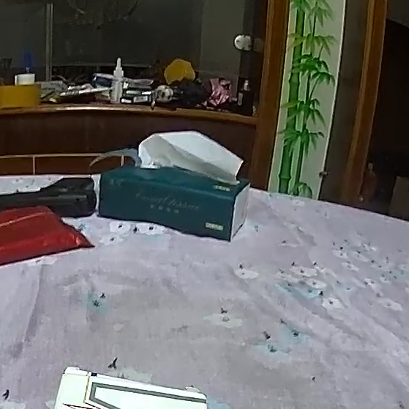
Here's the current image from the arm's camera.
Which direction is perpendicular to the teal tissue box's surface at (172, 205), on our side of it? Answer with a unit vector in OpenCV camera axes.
(-0.26, 0.17, -0.95)
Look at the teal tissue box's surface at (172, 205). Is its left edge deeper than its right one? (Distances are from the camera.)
yes
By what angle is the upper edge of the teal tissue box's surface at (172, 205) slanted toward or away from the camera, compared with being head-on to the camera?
toward the camera by 11 degrees
